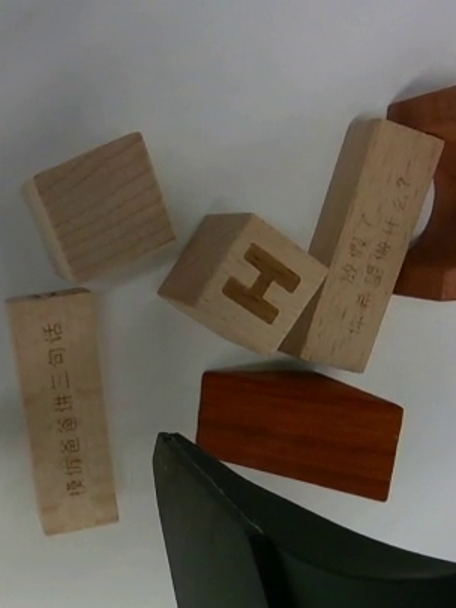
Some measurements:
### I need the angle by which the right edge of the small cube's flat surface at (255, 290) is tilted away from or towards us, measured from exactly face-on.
away from us by 28°

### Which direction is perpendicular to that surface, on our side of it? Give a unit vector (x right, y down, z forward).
[0.43, 0.14, -0.89]

